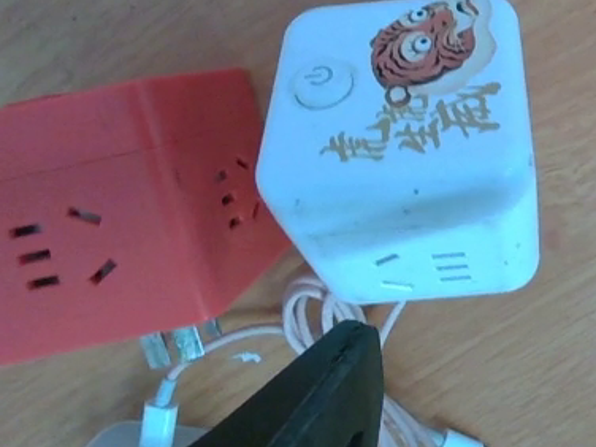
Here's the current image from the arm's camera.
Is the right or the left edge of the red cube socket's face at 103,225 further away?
Left.
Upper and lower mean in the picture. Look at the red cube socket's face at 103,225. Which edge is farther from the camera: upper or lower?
Lower.
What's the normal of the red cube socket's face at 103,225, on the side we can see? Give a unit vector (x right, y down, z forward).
(-0.29, 0.30, -0.91)
